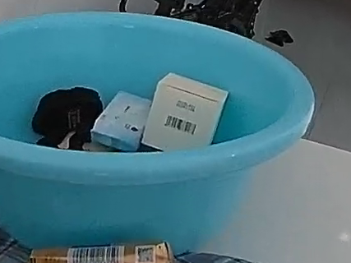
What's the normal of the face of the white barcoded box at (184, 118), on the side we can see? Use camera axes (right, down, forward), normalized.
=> (-0.14, 0.22, -0.97)
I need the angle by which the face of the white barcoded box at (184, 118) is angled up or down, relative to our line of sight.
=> 11 degrees down
